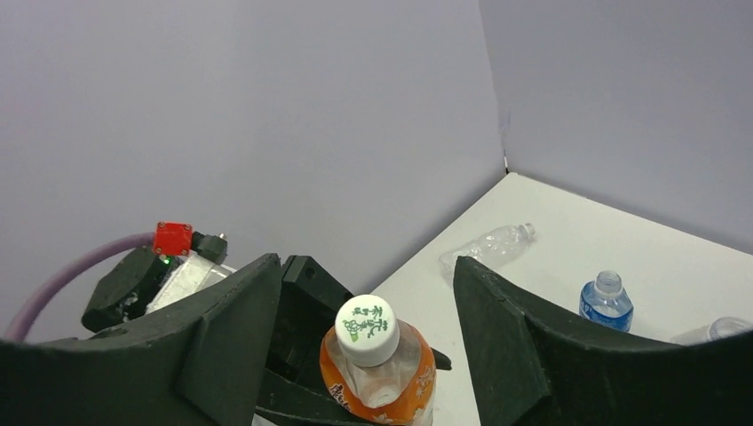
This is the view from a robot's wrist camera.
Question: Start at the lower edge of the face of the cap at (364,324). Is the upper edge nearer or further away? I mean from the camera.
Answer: Further away.

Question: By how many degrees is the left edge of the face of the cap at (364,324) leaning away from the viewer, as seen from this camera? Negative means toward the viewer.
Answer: 8

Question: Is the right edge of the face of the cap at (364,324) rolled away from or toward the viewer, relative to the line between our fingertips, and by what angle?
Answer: Toward by 6°.

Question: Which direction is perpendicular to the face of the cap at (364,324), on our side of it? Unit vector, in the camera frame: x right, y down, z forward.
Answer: [-0.10, -0.56, -0.82]

